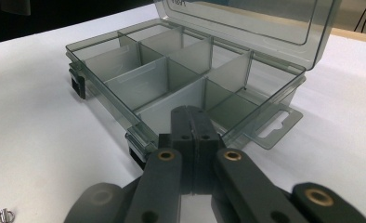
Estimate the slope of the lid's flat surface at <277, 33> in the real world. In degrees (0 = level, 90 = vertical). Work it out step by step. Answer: Normal (right, down, forward): (-0.75, 0.52, -0.40)
Up: (-0.02, -0.75, -0.66)
Result: 84°
